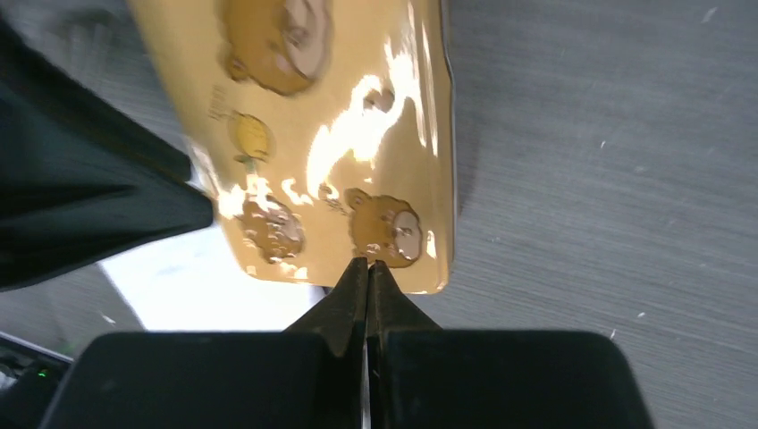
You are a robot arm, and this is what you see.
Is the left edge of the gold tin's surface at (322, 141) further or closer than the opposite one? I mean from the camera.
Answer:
further
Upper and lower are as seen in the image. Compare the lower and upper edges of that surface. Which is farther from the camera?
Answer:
the lower edge
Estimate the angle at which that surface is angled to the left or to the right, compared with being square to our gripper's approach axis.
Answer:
18 degrees to the left
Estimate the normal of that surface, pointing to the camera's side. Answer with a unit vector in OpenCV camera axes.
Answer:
x=-0.28, y=0.50, z=-0.82
